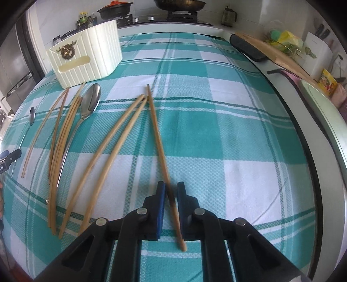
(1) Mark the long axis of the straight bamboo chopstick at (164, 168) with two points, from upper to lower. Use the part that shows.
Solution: (147, 84) and (184, 251)
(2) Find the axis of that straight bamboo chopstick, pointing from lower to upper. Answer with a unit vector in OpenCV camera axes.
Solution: [-0.22, -0.83, 0.52]
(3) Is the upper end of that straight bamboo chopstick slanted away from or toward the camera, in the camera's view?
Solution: Away from the camera
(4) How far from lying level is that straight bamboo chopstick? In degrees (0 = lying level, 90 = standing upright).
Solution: 0 degrees
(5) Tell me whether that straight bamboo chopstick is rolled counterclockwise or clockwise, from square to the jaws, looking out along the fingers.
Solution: Counterclockwise
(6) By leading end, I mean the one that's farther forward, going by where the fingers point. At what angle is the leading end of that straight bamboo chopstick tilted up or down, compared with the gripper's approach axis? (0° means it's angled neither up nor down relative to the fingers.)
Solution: Up by 47 degrees
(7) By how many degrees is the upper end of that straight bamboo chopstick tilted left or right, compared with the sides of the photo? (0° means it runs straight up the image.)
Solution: Left by 12 degrees
